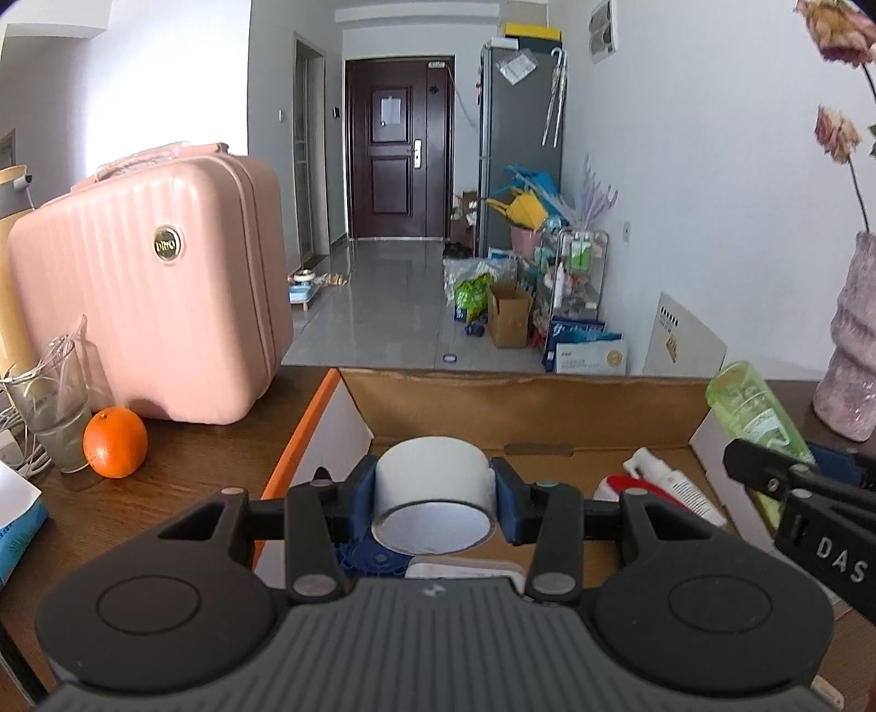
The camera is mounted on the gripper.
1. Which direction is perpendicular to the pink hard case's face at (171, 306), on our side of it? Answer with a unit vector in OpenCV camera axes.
(0.03, 0.48, -0.87)
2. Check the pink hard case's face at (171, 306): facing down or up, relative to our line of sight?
Down.
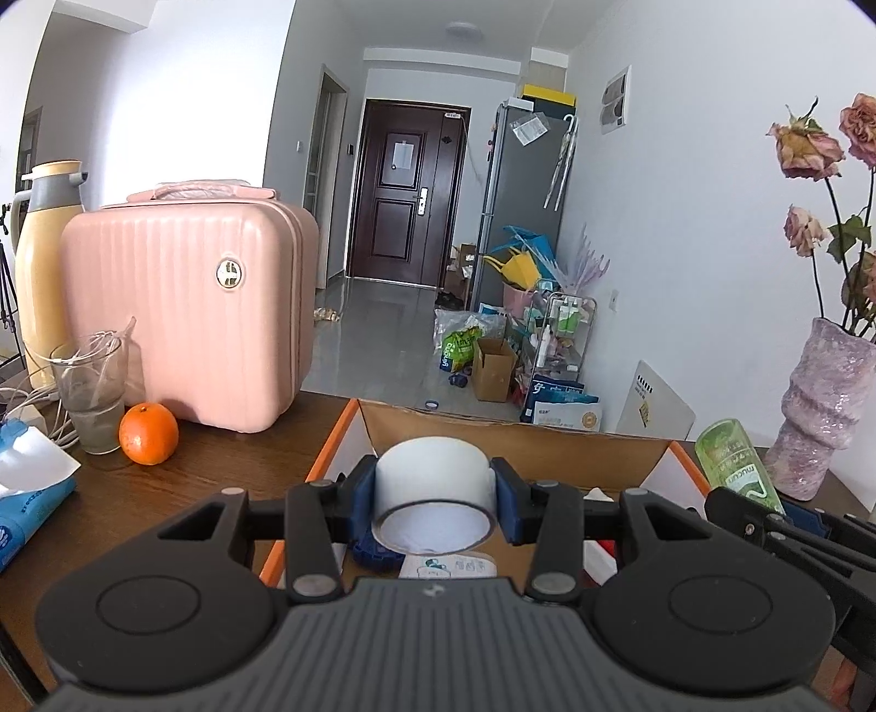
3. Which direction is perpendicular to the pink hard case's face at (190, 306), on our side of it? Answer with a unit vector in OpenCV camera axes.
(0.01, 0.38, -0.93)
